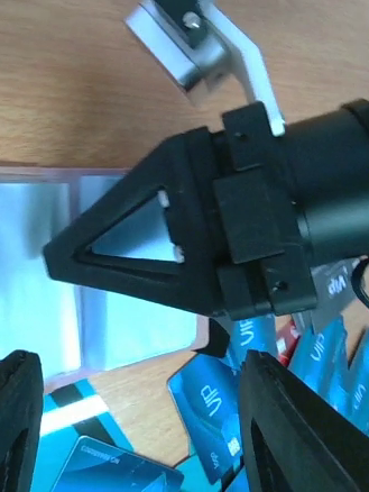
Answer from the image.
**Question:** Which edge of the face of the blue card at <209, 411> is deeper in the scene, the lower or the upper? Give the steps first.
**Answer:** Normal (right, down, forward): (0.65, 0.08, -0.76)
Result: lower

